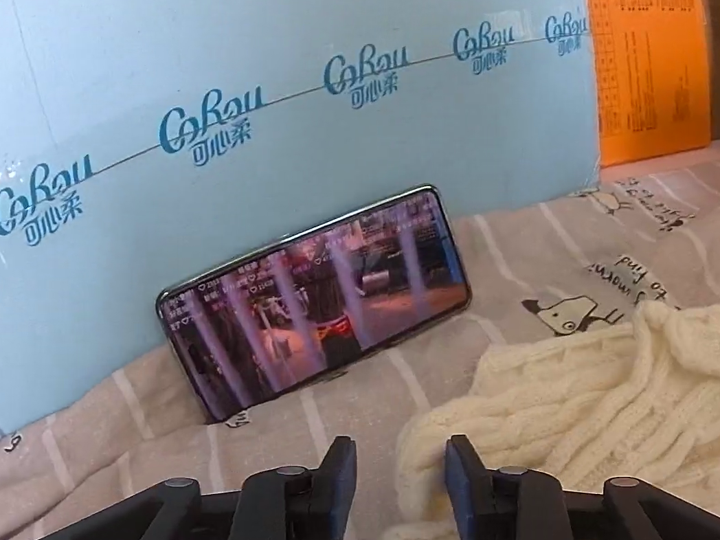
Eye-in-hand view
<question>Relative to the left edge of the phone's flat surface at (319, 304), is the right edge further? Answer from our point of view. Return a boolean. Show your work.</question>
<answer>Normal (right, down, forward): [0.31, -0.05, -0.95]
Result: True</answer>
